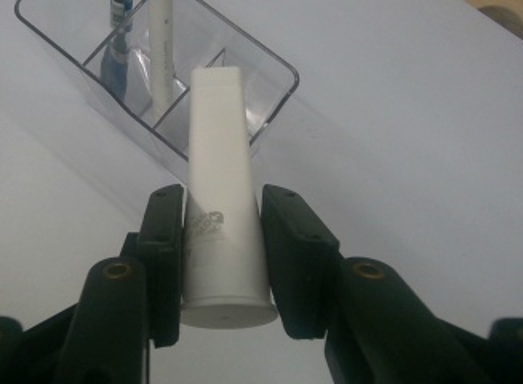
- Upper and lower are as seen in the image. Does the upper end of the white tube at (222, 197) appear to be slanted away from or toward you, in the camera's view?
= Away.
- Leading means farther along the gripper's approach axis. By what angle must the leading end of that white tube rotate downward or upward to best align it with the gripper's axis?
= Turn it down by 40 deg.
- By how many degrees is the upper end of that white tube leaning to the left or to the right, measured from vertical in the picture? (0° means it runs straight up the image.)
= Left by 3 deg.
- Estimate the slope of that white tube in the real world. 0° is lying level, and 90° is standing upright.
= 23 deg.
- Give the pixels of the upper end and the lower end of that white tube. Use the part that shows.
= (214, 67) and (229, 328)
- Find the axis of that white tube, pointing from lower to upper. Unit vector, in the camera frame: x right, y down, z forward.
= [-0.11, -0.84, 0.52]
